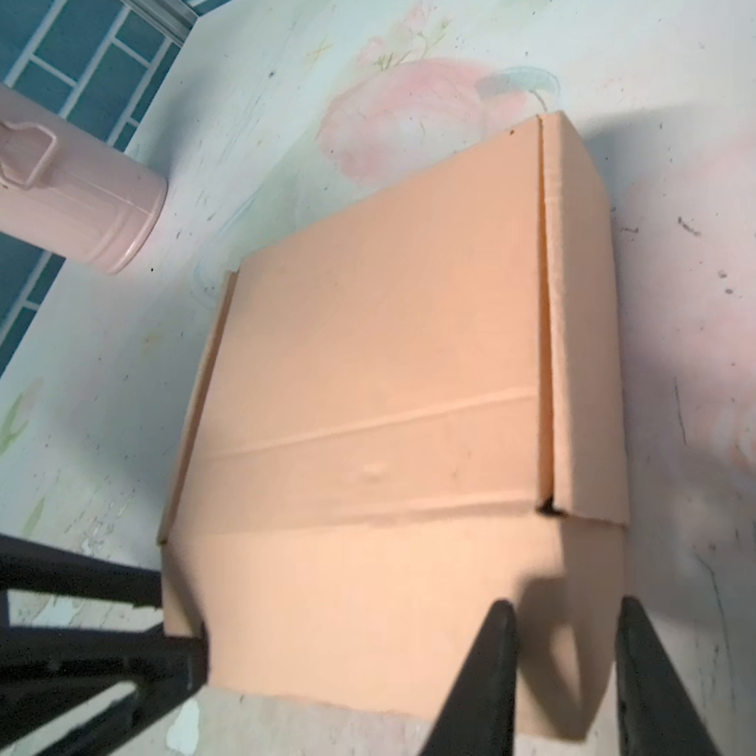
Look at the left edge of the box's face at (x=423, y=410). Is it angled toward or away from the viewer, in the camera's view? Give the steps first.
Normal (right, down, forward): x=-0.73, y=-0.30, z=-0.61
Result: Away.
